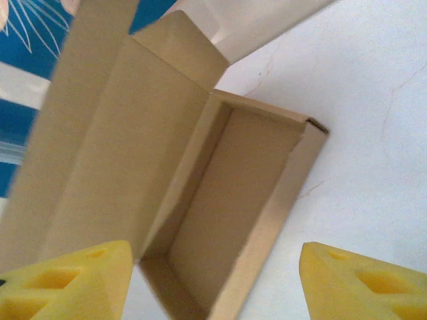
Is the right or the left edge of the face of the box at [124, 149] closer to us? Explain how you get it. Normal (right, down, forward): [0.77, 0.42, -0.48]
Result: Left.
